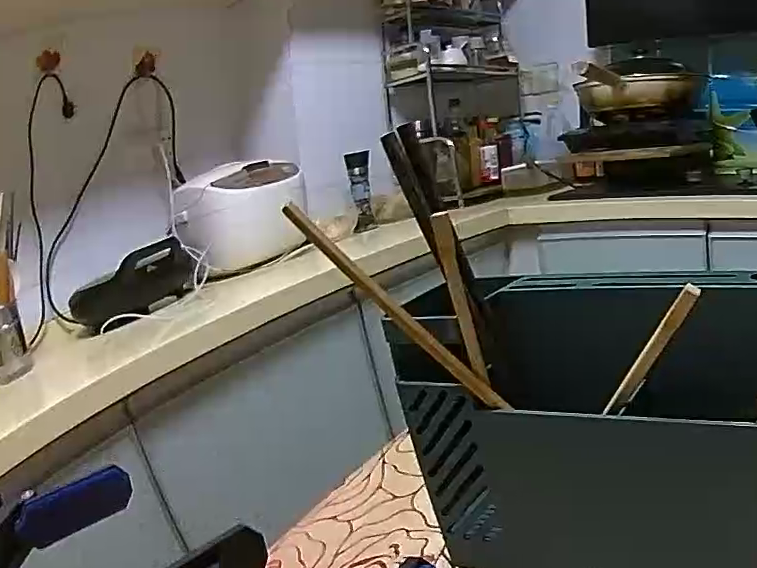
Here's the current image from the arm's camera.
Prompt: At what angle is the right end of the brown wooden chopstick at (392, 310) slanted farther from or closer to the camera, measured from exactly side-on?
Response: 3° farther

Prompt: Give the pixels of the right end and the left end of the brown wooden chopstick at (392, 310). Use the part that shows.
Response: (505, 412) and (285, 204)

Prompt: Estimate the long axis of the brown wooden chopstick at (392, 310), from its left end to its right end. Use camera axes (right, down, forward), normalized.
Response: [0.73, 0.68, 0.01]

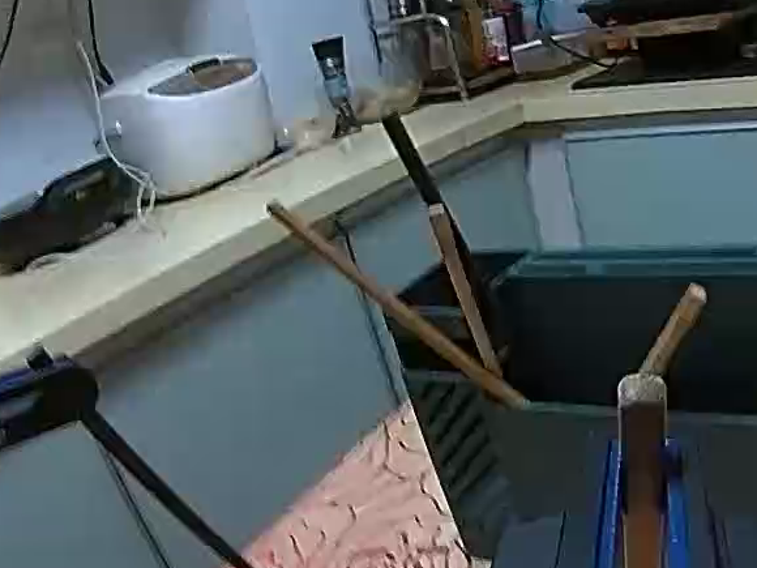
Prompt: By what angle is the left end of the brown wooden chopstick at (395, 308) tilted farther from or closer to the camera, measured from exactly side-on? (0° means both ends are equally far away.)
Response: 8° closer

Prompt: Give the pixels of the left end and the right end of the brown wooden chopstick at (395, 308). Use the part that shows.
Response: (269, 202) and (524, 410)

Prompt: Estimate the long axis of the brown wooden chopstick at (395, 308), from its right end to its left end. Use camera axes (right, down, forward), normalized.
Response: [-0.77, -0.63, -0.10]

